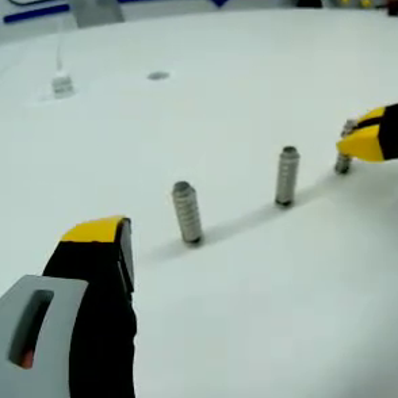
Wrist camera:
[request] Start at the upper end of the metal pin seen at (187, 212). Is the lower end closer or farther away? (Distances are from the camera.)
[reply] farther away
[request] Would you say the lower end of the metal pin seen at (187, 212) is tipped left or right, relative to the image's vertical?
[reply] right
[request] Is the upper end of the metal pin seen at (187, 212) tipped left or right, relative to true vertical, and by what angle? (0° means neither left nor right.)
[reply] 0°
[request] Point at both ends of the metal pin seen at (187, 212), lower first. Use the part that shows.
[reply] (194, 243) and (181, 181)
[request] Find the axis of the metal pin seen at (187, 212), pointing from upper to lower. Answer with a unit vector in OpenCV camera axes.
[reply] (0.08, 0.71, 0.70)
